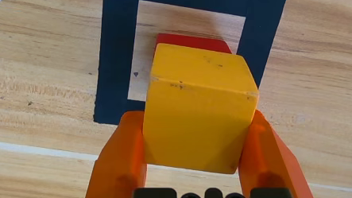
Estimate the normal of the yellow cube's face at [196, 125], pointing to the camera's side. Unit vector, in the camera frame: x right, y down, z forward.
x=-0.02, y=0.39, z=-0.92
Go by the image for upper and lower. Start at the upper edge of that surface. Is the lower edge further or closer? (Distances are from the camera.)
further
